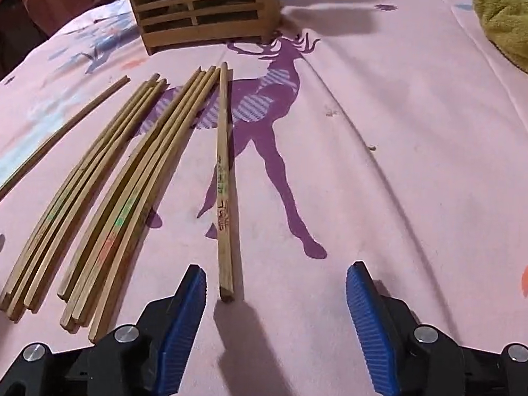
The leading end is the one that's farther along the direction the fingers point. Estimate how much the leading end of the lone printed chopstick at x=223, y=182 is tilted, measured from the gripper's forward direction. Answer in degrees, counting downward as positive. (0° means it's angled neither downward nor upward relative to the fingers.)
-35
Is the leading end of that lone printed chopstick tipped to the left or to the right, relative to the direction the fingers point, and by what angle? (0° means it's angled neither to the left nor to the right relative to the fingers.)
to the left by 8 degrees
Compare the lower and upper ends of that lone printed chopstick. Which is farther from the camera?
the upper end
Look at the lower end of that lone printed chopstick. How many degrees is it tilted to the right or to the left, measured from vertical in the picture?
to the right by 1 degree
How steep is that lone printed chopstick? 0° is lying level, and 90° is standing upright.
1 degree
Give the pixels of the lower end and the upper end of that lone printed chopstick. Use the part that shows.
x=227, y=302 and x=224, y=62
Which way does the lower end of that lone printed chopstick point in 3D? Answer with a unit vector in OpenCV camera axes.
x=0.09, y=0.78, z=-0.62
